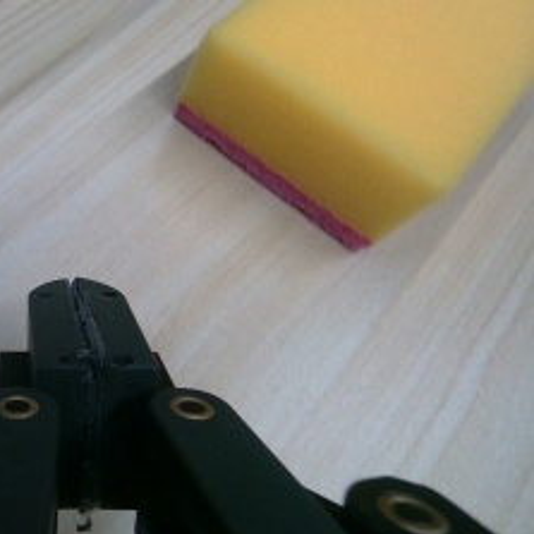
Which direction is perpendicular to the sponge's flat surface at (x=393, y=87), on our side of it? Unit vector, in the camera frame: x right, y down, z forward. x=0.42, y=-0.45, z=-0.79
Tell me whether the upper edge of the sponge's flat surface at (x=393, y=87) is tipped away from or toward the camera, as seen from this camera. Away.
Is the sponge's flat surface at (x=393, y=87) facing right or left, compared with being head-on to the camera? Right.
